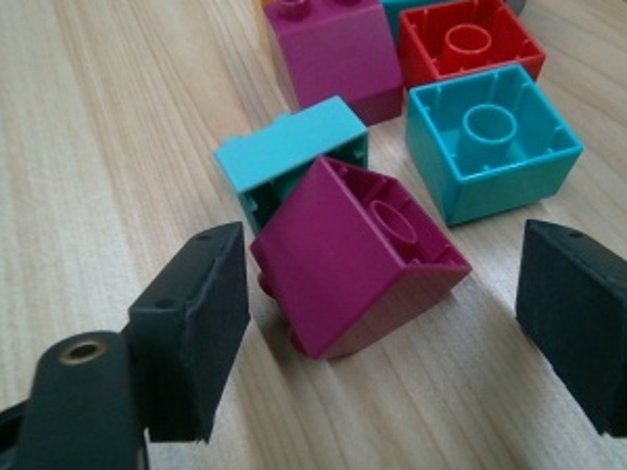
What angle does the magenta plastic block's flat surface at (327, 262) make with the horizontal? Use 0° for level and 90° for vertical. 43 degrees
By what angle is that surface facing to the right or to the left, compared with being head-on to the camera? 39 degrees left
